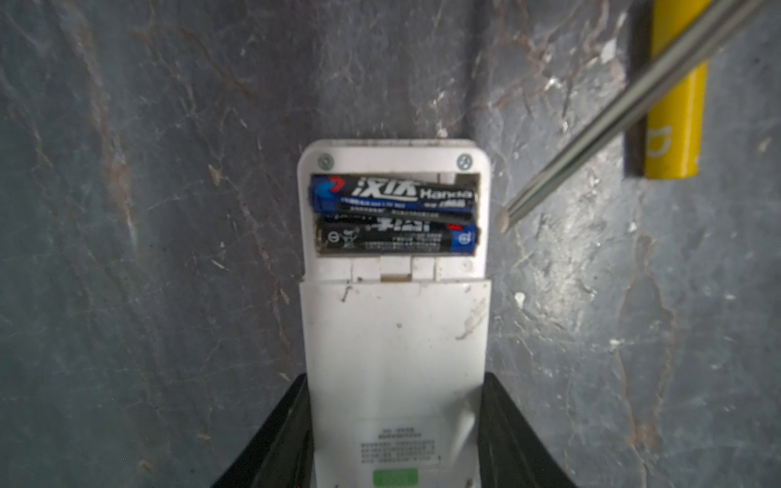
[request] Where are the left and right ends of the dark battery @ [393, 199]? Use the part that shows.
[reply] [310, 189] and [476, 208]
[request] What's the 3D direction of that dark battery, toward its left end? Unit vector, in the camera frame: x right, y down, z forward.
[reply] x=-0.99, y=-0.10, z=-0.03
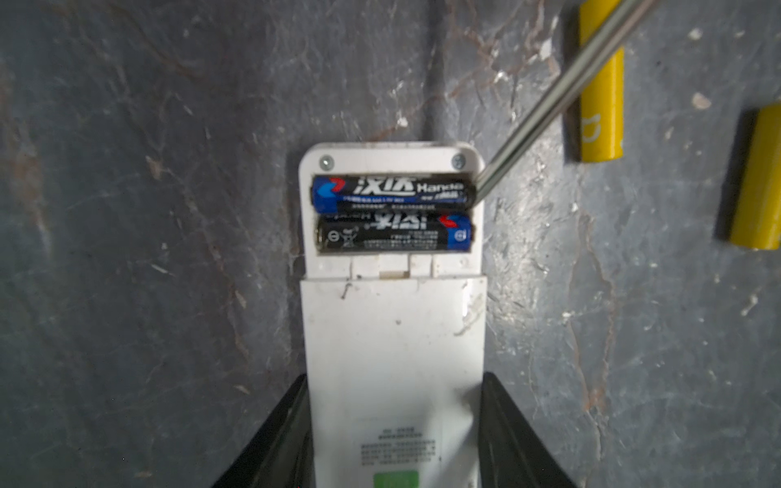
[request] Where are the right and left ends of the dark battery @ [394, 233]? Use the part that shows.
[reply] [472, 232] and [316, 233]
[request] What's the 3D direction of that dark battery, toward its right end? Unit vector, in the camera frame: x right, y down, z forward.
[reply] x=1.00, y=-0.01, z=0.01
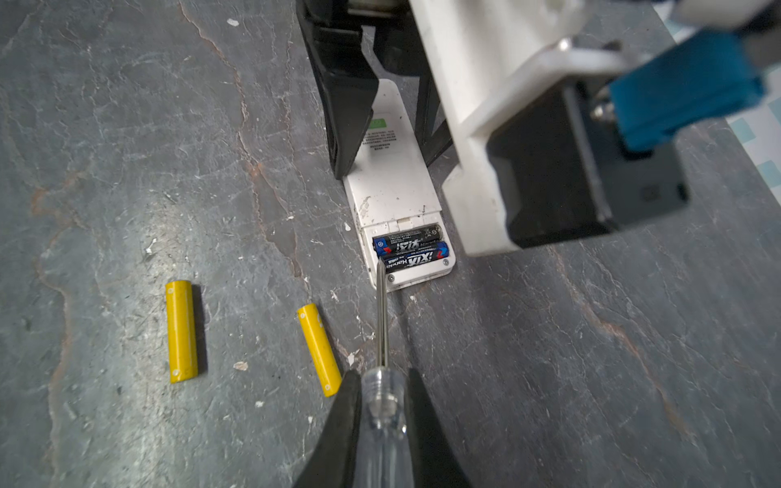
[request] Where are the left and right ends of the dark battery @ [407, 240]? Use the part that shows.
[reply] [374, 249] and [441, 231]
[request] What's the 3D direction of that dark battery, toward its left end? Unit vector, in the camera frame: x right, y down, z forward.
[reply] x=-0.93, y=0.23, z=-0.30
